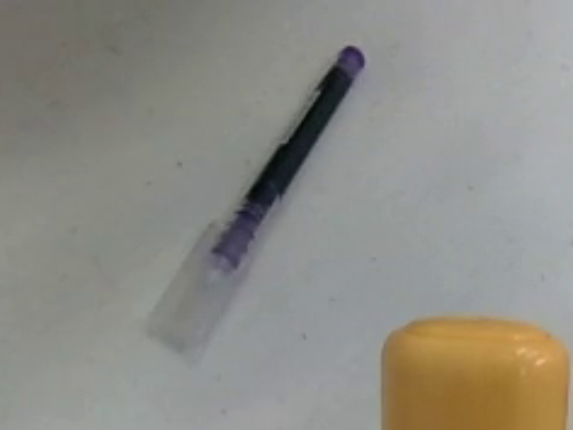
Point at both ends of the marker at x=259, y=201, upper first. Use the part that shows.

x=359, y=50 and x=166, y=344

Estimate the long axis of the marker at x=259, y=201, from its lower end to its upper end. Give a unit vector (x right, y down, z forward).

[0.44, -0.65, 0.62]

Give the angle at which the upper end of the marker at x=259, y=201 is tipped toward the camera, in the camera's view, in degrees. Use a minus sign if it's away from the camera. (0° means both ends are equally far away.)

-40

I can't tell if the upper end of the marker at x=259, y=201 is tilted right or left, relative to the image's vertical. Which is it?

Right.

